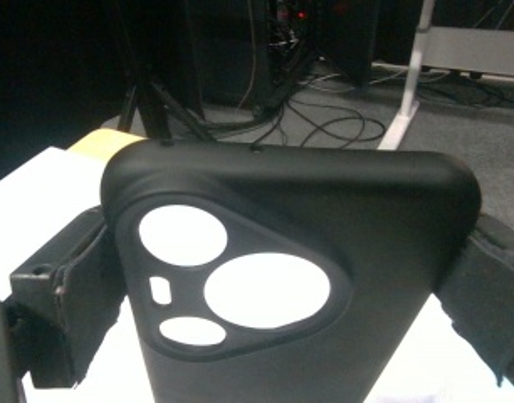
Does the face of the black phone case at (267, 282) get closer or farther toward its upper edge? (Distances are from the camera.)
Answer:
Closer.
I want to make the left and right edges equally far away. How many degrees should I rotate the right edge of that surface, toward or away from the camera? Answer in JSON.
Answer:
{"turn": "toward", "degrees": 4}
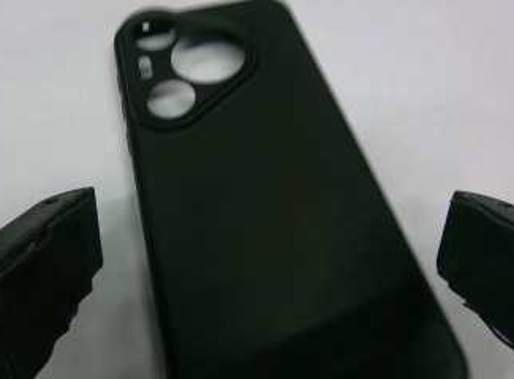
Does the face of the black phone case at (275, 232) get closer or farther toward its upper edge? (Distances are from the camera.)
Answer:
Farther.
